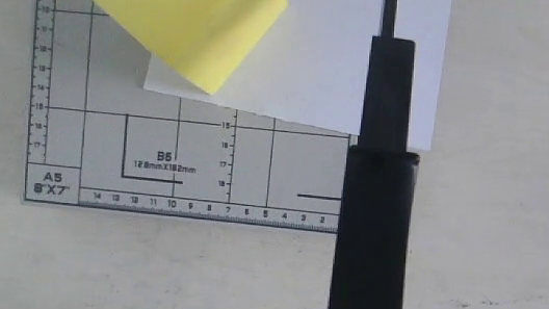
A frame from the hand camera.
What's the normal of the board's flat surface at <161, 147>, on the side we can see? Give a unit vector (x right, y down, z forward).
(-0.18, -0.07, -0.98)
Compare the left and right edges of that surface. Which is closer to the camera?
right
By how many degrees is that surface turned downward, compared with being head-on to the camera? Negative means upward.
-4
